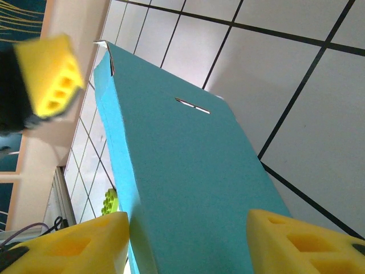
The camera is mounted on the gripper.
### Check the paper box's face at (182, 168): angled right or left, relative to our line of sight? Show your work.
Normal (right, down, forward): [0.63, -0.57, -0.53]
Result: Right

